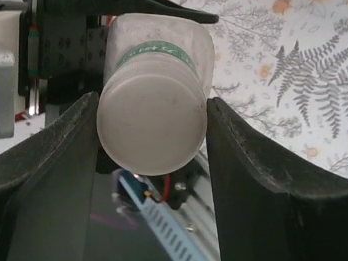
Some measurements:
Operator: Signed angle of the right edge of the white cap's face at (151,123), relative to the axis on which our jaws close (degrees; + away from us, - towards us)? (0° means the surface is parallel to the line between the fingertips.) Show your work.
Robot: Normal (right, down, forward): (0.05, 0.49, -0.87)
Line between the fingertips: (1.00, 0.00, 0.04)
Result: 1
